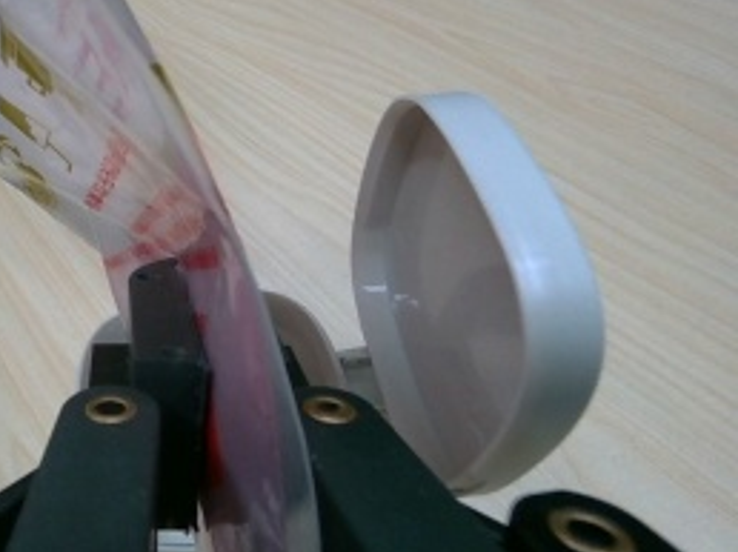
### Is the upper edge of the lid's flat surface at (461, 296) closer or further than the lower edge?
closer

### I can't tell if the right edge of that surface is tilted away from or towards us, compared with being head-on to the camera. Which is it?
towards

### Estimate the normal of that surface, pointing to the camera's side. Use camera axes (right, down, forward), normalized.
x=-0.96, y=0.10, z=-0.26

